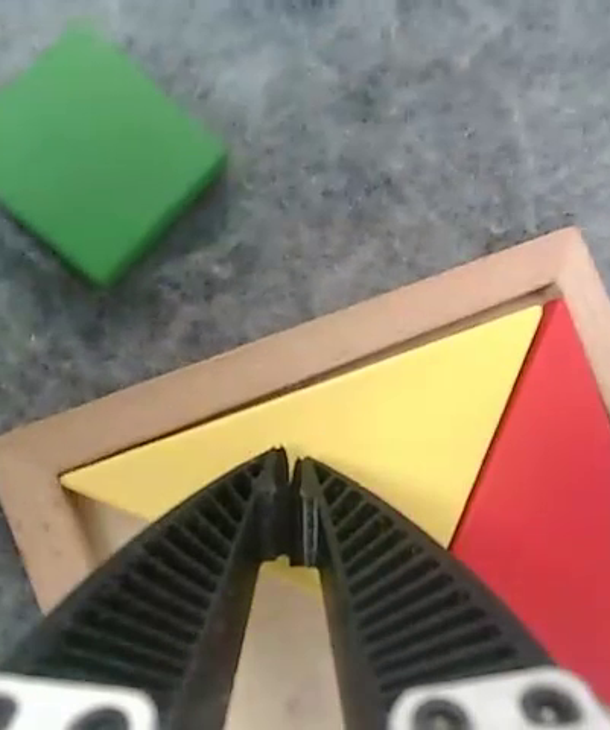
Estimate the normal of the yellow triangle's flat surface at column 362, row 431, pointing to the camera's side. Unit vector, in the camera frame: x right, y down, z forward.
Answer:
(0.17, -0.10, -0.98)
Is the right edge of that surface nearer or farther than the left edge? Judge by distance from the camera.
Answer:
Farther.
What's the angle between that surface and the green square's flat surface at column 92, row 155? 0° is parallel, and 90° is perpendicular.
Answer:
1°.
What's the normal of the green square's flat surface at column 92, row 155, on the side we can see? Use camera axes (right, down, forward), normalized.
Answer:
(0.16, -0.10, -0.98)
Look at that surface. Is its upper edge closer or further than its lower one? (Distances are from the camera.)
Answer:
Further.
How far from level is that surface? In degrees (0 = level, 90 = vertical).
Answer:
1°.
